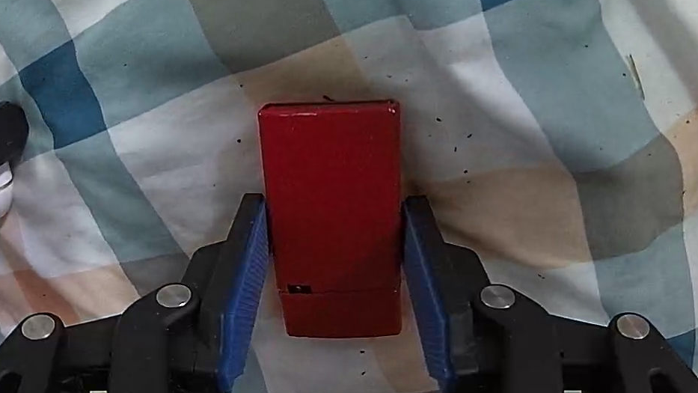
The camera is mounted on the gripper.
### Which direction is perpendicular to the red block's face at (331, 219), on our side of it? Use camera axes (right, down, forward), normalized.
x=-0.04, y=0.38, z=-0.93

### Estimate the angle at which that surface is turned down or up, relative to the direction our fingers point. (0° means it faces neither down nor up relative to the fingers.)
6° up

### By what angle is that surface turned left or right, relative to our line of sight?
5° left

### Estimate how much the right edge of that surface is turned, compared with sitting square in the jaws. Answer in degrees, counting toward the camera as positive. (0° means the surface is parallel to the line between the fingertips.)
5

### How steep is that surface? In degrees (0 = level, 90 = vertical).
8°

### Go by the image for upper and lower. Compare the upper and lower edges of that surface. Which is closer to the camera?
Upper

